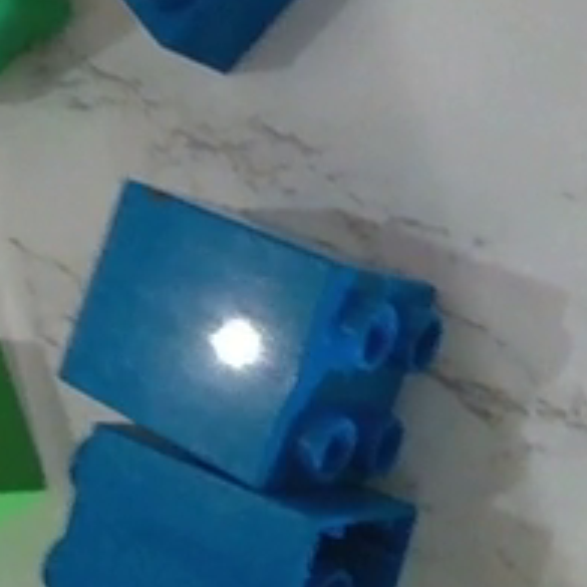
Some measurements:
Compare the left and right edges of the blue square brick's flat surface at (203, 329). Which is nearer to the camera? right
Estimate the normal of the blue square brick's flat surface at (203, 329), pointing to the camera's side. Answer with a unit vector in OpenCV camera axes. [-0.48, -0.09, -0.87]
